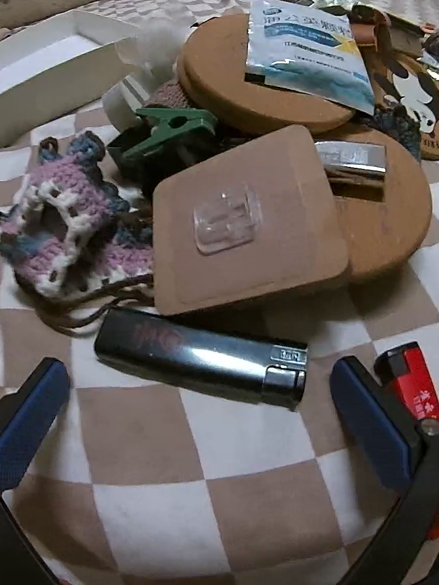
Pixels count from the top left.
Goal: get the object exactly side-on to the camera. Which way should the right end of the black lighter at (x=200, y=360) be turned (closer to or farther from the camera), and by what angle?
turn it farther from the camera by 11°
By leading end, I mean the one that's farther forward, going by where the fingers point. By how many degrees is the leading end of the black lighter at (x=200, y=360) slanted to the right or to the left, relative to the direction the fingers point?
left by 73°
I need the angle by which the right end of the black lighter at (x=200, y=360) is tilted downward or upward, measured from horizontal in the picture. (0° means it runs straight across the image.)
down by 14°
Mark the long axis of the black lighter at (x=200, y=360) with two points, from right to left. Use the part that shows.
(x=305, y=384) and (x=97, y=330)
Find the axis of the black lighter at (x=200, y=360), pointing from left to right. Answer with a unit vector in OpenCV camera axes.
(0.97, 0.20, -0.16)
